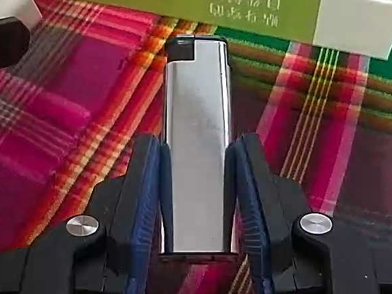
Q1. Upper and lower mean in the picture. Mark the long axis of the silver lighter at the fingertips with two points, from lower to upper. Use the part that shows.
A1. (x=198, y=260) and (x=197, y=35)

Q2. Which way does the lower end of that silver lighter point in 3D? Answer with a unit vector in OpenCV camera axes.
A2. x=0.00, y=0.93, z=-0.36

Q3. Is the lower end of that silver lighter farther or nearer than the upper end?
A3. Nearer.

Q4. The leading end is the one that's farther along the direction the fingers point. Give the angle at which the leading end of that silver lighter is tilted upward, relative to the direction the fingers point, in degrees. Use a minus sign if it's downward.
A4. 39

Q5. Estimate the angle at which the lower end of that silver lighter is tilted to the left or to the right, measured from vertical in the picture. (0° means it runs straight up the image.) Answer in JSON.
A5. {"direction": "none", "degrees": 0}

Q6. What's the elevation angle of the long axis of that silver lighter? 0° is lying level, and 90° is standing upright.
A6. 7°.

